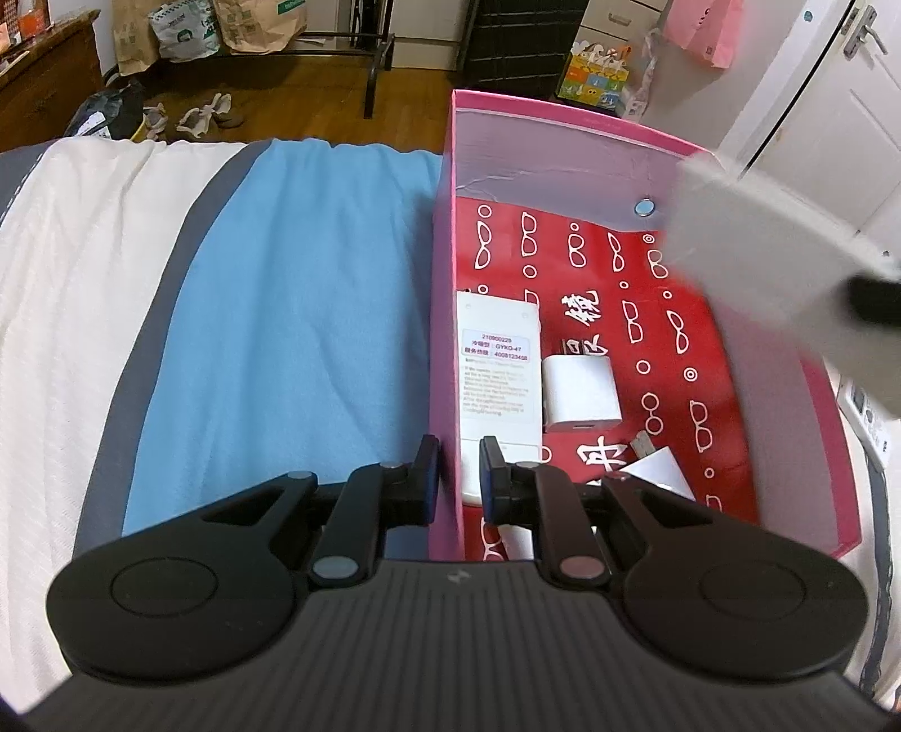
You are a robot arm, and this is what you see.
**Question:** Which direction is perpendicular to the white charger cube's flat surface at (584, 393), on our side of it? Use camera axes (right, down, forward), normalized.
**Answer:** [0.14, -0.42, -0.90]

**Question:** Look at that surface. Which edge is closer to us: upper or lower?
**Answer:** Lower

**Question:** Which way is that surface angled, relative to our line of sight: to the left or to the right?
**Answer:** Right

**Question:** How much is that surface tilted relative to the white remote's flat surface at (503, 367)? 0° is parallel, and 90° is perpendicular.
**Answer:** 4 degrees

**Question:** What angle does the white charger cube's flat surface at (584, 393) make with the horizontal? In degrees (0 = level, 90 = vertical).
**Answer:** 4 degrees

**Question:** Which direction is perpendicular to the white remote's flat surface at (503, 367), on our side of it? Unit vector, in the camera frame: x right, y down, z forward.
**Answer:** [0.14, -0.48, -0.87]

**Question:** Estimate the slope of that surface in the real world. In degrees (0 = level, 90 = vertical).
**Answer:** 3 degrees

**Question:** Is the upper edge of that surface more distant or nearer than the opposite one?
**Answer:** More distant

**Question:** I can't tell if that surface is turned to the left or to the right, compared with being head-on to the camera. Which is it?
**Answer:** Right

